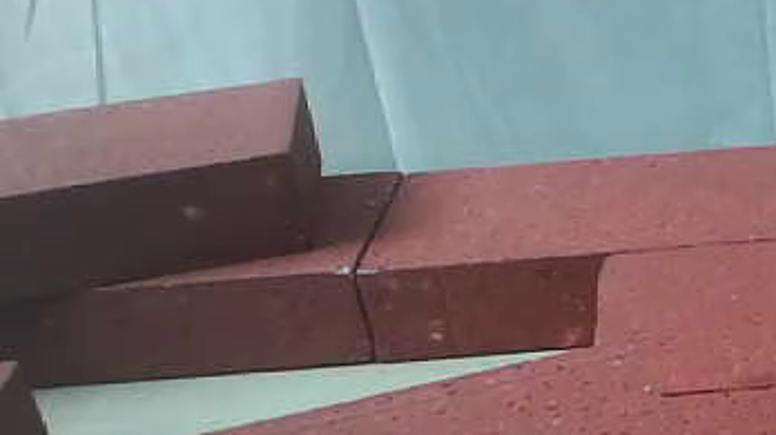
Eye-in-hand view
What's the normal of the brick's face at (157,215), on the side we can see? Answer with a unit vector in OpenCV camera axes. x=0.05, y=0.40, z=-0.92
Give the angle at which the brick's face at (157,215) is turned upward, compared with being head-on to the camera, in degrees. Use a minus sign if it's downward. -24
